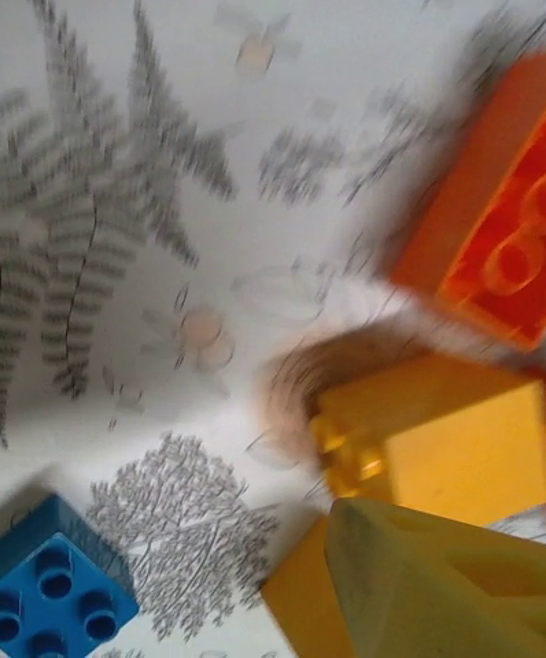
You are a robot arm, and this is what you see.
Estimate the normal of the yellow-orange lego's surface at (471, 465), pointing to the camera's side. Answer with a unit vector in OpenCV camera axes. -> [0.40, 0.17, -0.90]
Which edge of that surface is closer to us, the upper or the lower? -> the upper edge
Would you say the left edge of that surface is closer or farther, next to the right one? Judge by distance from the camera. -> closer
